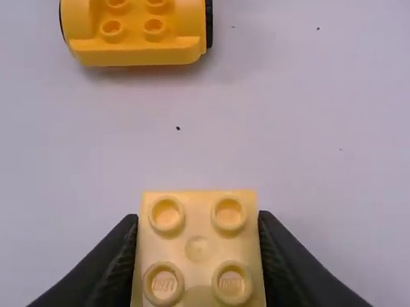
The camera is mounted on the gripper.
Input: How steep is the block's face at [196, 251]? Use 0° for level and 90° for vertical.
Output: 3 deg.
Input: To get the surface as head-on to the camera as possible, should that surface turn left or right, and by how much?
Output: 0 deg.
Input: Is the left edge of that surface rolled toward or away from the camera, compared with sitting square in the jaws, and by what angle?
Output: 1 deg toward.
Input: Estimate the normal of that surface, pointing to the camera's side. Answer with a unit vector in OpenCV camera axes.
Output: x=0.03, y=-0.40, z=-0.91
